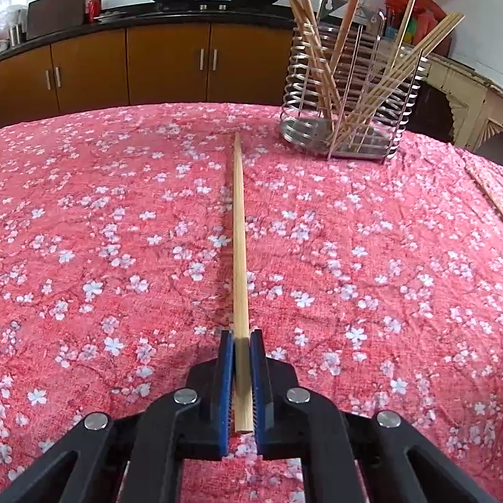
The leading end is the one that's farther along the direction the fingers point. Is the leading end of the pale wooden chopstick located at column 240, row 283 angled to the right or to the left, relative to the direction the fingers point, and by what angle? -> 1 deg to the left.
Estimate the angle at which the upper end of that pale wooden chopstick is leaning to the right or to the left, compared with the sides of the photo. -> 1 deg to the left.
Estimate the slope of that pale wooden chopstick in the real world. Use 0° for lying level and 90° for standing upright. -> 1 deg.
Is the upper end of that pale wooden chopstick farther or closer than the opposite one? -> Farther.
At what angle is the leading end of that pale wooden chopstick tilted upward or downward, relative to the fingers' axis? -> 33 deg upward.
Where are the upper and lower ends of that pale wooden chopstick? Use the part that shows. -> column 237, row 133 and column 243, row 432
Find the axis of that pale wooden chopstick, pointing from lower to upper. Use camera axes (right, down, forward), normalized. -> (-0.04, -0.71, 0.70)
